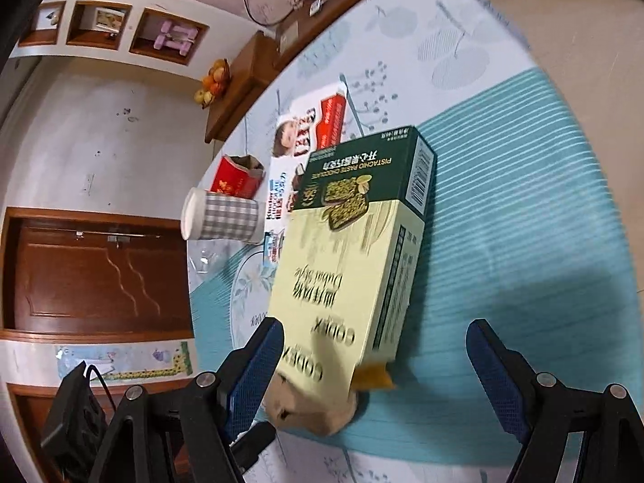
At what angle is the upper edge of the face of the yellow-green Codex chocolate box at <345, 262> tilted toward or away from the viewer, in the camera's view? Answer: 13 degrees away from the viewer.
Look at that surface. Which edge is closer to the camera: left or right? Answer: The right edge.
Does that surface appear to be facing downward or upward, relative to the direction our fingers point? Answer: Upward.
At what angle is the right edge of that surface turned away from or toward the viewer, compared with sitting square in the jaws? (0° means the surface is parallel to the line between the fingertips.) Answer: 35 degrees toward the viewer.
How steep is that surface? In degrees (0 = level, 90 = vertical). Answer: 9 degrees.
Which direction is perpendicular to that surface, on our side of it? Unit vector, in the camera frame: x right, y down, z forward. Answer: (-0.70, -0.22, -0.68)
